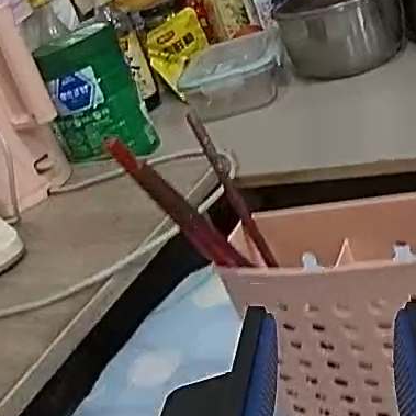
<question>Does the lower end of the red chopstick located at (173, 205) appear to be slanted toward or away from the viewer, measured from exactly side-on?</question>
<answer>Away.</answer>
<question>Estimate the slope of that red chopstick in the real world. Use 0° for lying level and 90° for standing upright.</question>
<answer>70 degrees.</answer>
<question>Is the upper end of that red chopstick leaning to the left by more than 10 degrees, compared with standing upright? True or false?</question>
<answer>True.</answer>
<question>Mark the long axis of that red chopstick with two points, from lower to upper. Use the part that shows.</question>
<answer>(240, 272) and (108, 138)</answer>
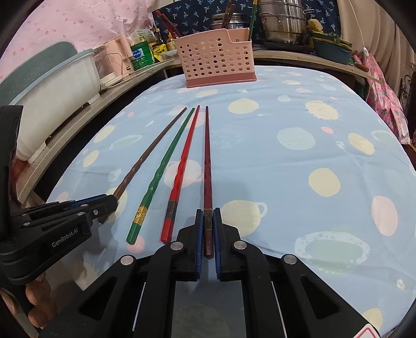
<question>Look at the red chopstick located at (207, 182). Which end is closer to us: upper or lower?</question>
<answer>Lower.</answer>
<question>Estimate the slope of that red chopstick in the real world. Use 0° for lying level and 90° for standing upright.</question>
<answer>1 degree.</answer>
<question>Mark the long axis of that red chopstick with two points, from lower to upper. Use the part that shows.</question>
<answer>(208, 259) and (206, 106)</answer>
